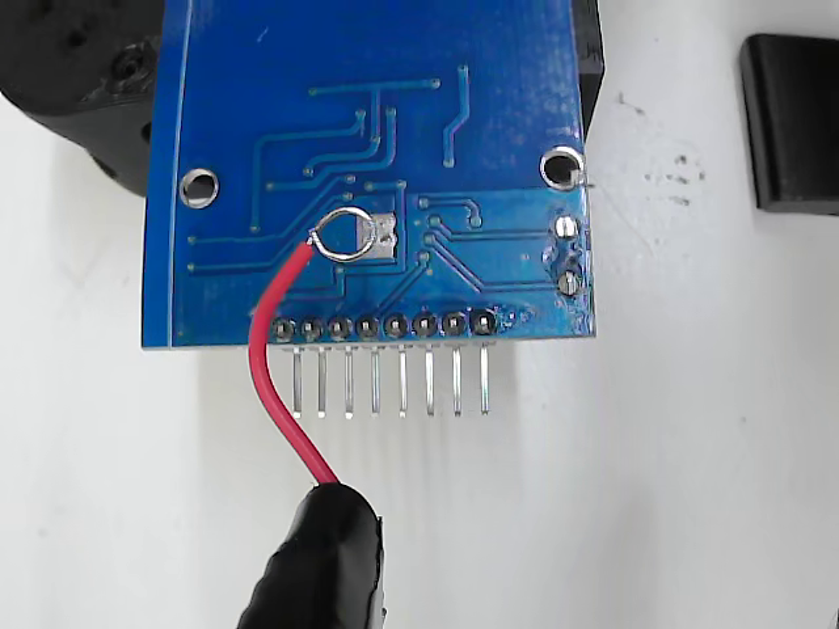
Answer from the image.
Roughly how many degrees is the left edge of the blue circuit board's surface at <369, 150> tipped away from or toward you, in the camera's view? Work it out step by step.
Normal (right, down, forward): (-0.06, -0.13, -0.99)
Result: 7° away.
